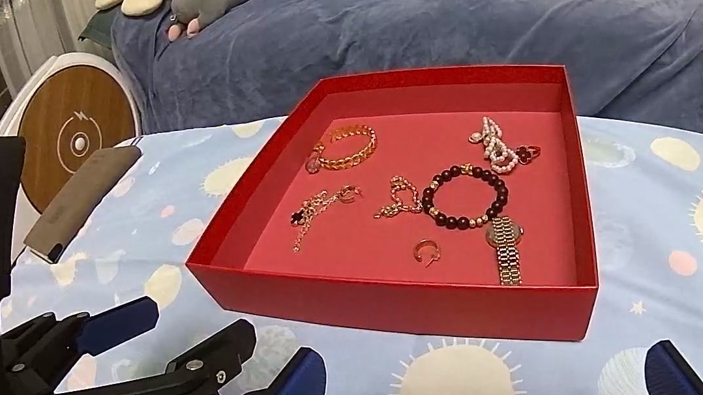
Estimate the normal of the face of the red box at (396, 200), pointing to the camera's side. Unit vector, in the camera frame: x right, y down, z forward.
x=-0.29, y=-0.73, z=-0.62
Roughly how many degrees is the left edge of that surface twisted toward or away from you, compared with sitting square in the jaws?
Away by 4°
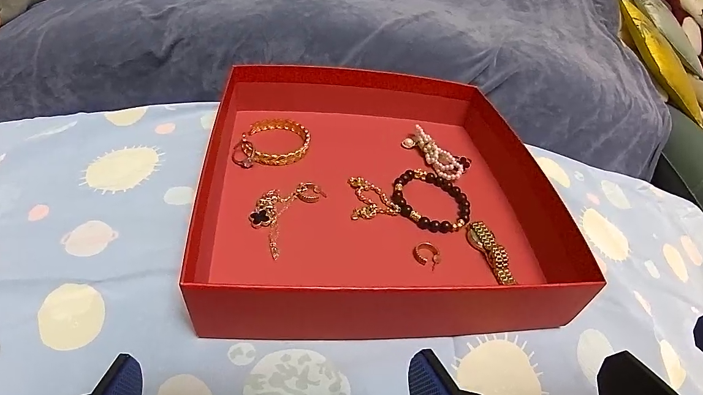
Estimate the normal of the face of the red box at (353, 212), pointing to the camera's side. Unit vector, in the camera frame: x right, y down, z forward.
x=0.15, y=-0.73, z=-0.66
